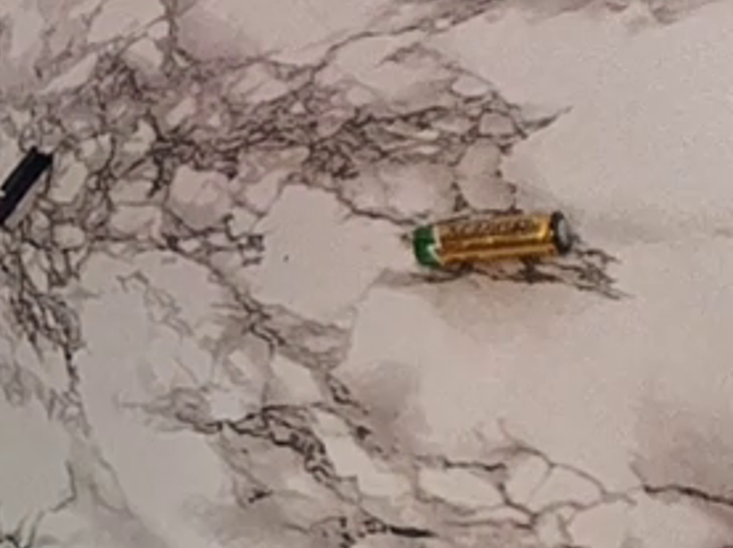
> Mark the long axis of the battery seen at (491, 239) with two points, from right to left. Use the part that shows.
(569, 230) and (414, 249)
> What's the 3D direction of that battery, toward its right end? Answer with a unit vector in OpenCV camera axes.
[0.83, -0.13, -0.54]
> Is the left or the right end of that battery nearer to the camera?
right
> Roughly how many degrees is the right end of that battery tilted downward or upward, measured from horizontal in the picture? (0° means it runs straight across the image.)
up by 7°
